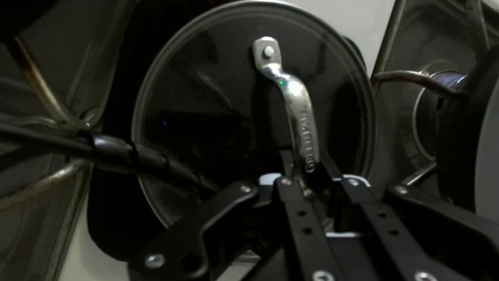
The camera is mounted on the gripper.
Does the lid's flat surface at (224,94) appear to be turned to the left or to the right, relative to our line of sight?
Right.
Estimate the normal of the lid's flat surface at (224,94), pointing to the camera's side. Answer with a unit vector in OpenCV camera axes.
(0.32, 0.11, -0.94)
